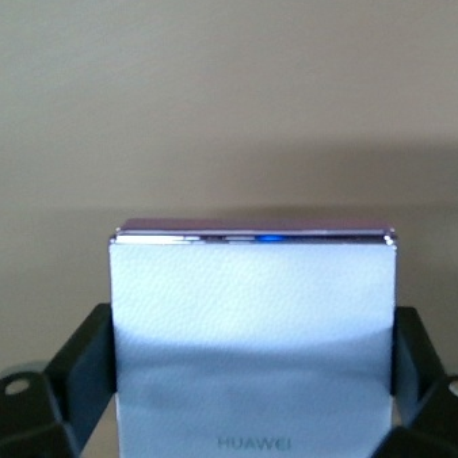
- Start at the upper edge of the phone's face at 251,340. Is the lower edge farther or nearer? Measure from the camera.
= farther
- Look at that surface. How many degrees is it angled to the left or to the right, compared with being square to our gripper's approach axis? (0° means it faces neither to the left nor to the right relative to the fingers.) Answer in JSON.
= {"direction": "left", "degrees": 1}
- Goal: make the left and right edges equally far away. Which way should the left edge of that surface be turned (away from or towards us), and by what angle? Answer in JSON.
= {"turn": "towards", "degrees": 6}
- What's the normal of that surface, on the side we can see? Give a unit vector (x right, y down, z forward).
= (-0.14, 0.27, -0.95)
